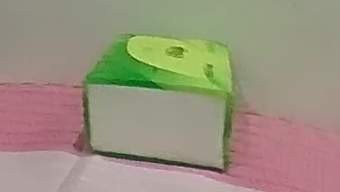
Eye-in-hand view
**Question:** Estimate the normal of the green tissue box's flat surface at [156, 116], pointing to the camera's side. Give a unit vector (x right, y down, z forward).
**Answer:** [-0.08, 0.31, -0.95]

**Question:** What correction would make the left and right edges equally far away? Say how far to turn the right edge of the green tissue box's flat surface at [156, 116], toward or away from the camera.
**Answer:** turn it 6° away from the camera

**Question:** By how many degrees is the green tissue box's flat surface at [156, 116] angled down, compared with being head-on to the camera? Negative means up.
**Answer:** 20

